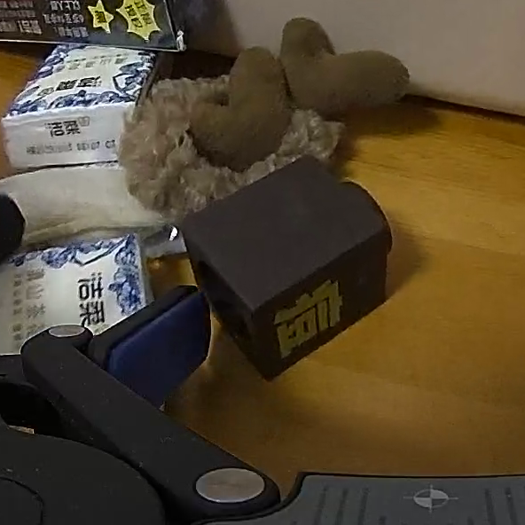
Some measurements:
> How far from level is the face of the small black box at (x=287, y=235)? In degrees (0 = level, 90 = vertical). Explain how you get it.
Normal (right, down, forward): x=-0.10, y=-0.58, z=-0.81
Up: x=-0.10, y=-0.61, z=-0.78
Result: 3°.
